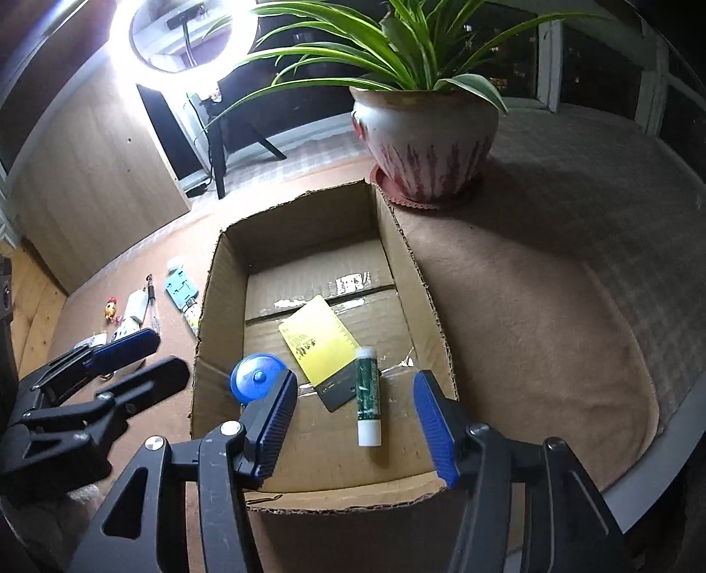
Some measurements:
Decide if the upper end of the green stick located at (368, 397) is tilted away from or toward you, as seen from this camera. Away from me.
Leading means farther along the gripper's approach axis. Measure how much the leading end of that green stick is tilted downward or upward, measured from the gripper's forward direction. 46° upward.
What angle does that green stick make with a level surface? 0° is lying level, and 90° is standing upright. 3°.
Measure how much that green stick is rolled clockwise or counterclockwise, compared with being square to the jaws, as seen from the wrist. 2° counterclockwise.
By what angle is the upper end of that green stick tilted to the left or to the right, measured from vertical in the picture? 2° to the left.
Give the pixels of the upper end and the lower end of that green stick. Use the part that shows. (366, 347) and (369, 447)
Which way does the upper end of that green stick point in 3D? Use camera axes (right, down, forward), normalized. (-0.02, -0.84, 0.54)
